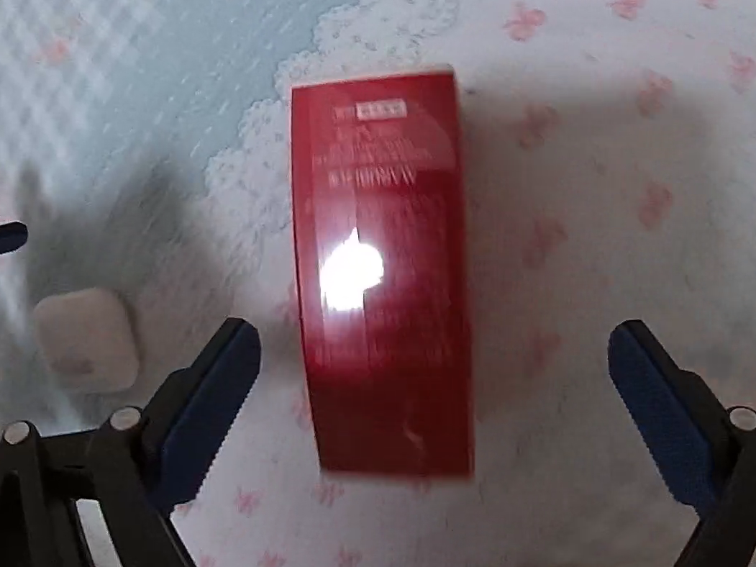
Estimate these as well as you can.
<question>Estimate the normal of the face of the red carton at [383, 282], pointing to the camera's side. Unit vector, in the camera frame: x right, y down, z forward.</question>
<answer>x=-0.16, y=0.14, z=-0.98</answer>
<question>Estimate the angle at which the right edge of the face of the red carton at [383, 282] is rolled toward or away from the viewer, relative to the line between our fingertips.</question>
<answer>Toward the viewer by 3 deg.</answer>
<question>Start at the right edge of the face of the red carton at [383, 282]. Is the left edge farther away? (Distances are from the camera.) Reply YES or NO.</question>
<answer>YES</answer>
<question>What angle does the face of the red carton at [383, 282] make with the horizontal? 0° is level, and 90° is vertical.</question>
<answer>2 deg.</answer>
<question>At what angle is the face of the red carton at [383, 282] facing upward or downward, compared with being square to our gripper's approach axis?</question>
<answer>Upward by 18 deg.</answer>
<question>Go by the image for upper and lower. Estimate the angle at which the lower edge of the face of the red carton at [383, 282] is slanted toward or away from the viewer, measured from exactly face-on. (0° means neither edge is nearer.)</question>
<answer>Away from the viewer by 8 deg.</answer>
